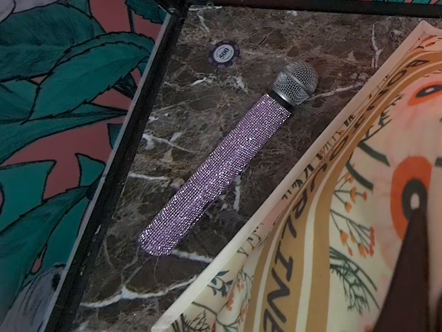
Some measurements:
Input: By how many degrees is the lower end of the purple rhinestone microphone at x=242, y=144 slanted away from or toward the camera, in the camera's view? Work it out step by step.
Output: Ends: lower x=146, y=251; upper x=311, y=66
Axis, upper to lower (right, down, forward): x=-0.61, y=0.75, z=0.23
Result: 11° away.
